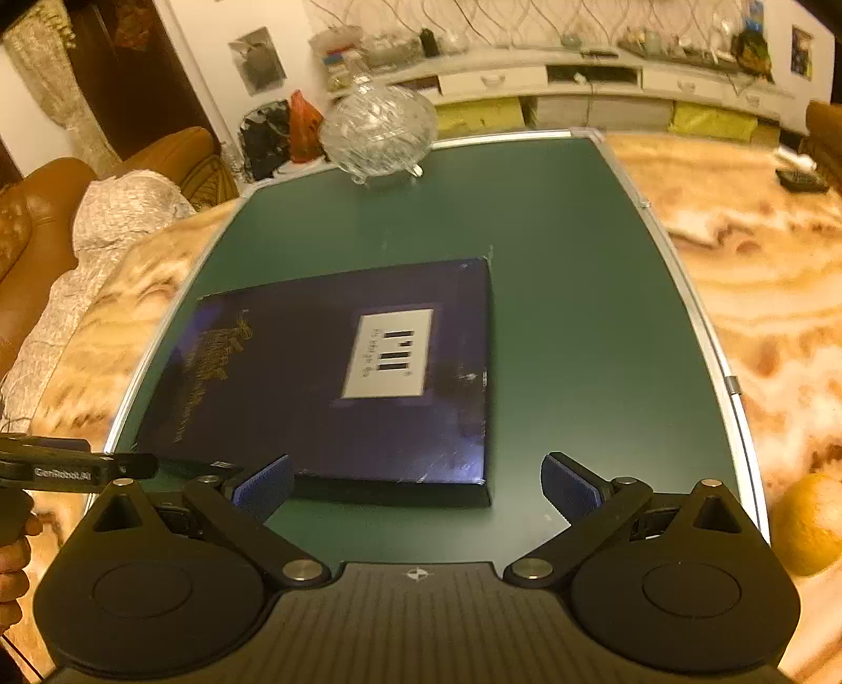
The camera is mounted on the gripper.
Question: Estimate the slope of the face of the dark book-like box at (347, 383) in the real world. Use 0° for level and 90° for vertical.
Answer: 1 degree

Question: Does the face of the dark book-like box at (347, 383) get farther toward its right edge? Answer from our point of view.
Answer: no

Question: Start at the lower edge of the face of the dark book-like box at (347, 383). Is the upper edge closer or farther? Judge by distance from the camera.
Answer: farther

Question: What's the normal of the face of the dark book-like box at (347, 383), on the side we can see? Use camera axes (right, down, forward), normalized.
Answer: (-0.22, -0.61, -0.76)

